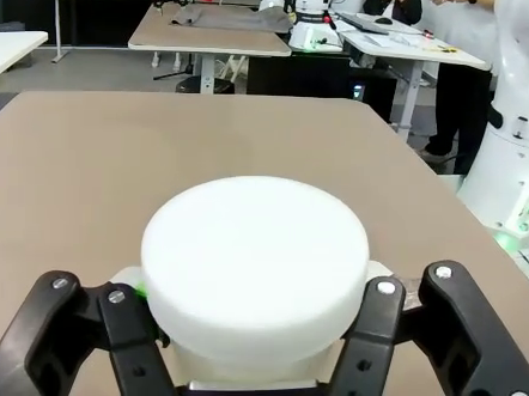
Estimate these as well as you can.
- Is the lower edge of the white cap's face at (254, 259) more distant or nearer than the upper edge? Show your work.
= Normal (right, down, forward): [-0.01, -0.79, -0.62]
Result: Nearer
